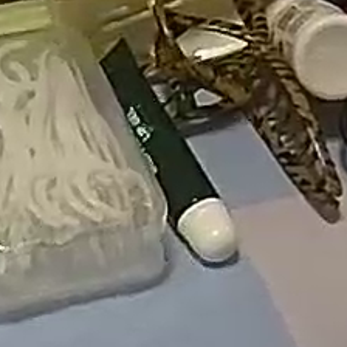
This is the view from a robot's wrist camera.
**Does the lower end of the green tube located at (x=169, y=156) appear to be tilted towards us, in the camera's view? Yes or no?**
Yes.

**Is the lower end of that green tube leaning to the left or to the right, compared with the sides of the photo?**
To the right.

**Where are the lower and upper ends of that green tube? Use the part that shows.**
(x=227, y=267) and (x=108, y=46)

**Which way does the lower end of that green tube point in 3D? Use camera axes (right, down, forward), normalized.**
(0.41, 0.77, -0.49)

